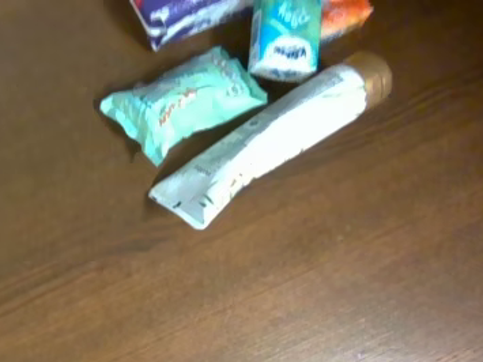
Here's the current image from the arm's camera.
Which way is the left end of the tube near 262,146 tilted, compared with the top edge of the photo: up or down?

down

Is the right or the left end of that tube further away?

the right end

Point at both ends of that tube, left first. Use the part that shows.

162,215 and 385,62

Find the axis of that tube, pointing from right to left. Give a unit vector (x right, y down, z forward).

x=-0.76, y=0.53, z=-0.38

